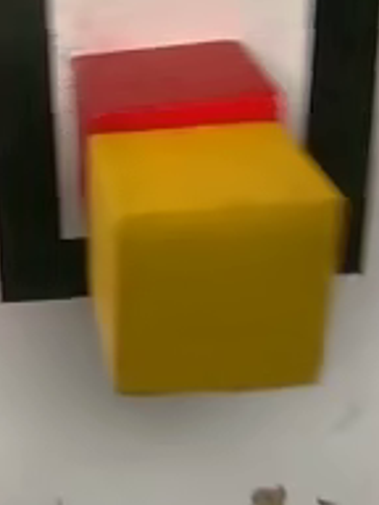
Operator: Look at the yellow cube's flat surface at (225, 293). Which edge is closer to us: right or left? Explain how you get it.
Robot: Normal (right, down, forward): x=0.21, y=0.45, z=-0.86
Result: The left edge
